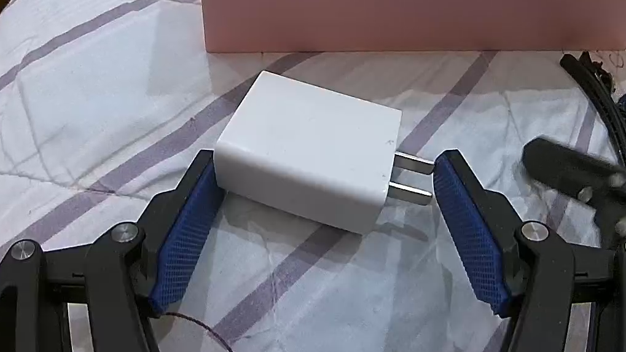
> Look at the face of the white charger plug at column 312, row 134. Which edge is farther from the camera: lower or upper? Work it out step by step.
Normal (right, down, forward): (0.14, -0.52, -0.85)
Result: The upper edge
